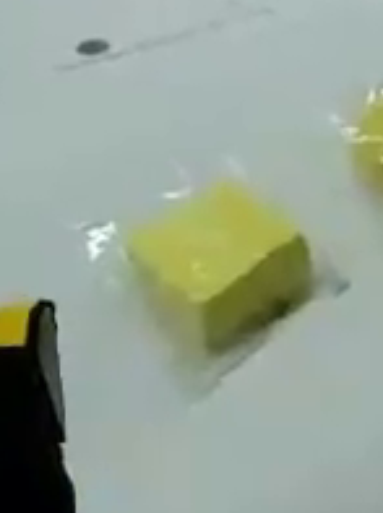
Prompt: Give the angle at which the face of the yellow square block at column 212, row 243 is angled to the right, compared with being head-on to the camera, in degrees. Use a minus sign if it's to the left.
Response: -9

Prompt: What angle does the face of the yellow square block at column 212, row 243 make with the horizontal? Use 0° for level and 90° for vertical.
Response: 2°.

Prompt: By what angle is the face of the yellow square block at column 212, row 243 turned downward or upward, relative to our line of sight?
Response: 45° up.

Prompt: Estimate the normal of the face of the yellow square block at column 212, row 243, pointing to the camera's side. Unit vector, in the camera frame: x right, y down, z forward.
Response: (-0.14, -0.69, -0.71)

